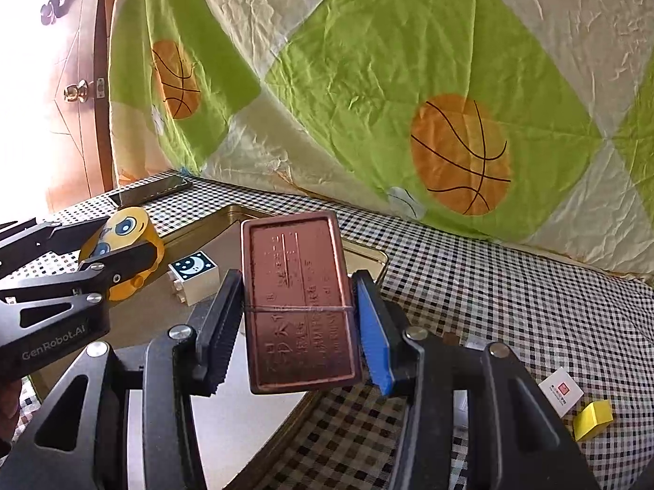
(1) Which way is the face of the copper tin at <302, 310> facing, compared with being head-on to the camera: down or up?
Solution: Up
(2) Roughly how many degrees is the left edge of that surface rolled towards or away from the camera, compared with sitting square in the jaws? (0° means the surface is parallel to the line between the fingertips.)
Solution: 4 degrees away
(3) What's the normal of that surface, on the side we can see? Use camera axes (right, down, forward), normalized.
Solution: x=0.03, y=-0.39, z=-0.92
